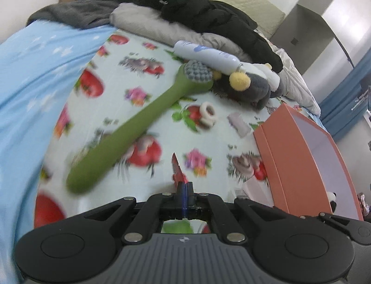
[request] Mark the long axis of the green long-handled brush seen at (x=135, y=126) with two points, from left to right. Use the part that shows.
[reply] (x=70, y=192) and (x=207, y=66)
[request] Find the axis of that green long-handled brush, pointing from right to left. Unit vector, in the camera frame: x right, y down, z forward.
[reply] [-0.41, 0.59, -0.69]
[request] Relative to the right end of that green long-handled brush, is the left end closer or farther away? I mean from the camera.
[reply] Closer
